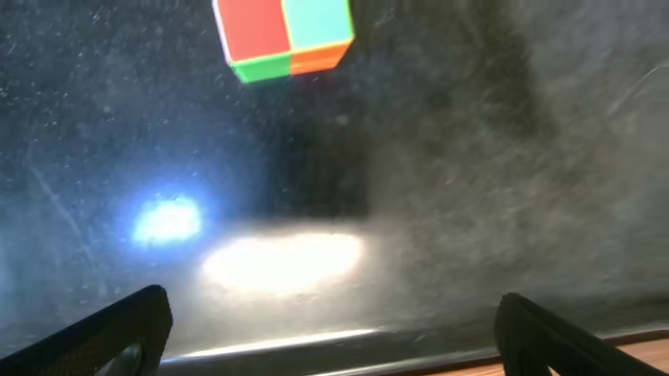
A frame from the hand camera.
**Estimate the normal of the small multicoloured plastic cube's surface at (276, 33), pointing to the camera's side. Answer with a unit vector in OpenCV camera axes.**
[0.12, 0.14, -0.98]

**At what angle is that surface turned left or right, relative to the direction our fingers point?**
8 degrees right

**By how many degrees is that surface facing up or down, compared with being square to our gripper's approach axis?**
20 degrees up

